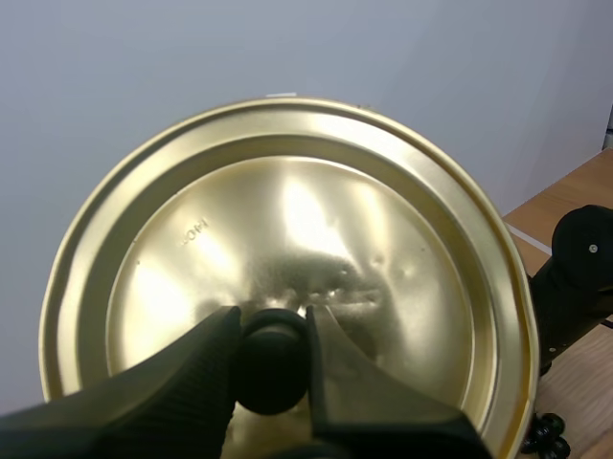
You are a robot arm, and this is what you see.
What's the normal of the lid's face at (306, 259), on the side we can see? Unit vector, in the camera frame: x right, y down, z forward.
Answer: x=-0.08, y=0.00, z=-1.00
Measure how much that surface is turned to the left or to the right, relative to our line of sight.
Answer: Left by 4°.
